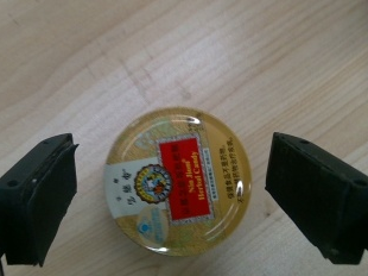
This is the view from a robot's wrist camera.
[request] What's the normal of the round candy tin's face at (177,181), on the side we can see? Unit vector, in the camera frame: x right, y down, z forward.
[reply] x=0.11, y=-0.06, z=-0.99
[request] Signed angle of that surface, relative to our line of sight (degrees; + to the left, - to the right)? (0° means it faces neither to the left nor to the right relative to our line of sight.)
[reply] -5
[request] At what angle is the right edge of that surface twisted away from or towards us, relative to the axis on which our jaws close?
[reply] 2 degrees towards.
